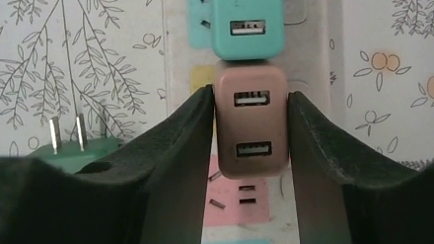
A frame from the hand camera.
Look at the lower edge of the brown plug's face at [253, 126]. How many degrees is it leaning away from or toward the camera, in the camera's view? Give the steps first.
Normal (right, down, forward): [-0.03, 0.23, -0.97]
Result: away by 14°

